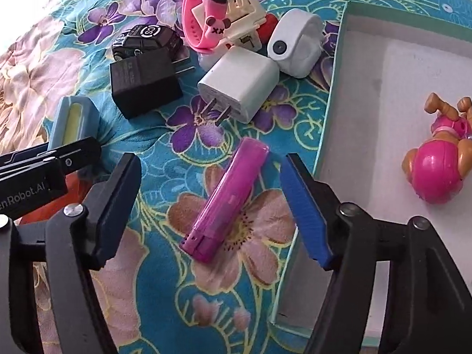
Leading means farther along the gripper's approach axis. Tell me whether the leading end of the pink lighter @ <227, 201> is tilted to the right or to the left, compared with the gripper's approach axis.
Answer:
Right
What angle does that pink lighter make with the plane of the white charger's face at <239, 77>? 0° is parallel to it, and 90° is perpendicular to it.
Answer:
4 degrees
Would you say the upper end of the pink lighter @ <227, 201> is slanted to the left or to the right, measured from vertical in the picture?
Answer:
Right
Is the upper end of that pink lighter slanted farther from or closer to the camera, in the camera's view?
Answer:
Farther
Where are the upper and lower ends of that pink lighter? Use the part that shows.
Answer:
<260, 141> and <192, 258>
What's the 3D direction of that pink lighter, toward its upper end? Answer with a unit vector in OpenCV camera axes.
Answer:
(0.46, -0.84, 0.30)
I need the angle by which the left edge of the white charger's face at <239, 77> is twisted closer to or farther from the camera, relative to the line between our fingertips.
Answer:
11 degrees farther
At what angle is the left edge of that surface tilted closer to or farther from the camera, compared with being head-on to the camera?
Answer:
8 degrees farther
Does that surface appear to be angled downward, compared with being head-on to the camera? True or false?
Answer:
False
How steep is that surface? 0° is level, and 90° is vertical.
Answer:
2 degrees
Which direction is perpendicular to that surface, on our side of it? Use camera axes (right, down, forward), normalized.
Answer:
(-0.10, -0.31, -0.94)
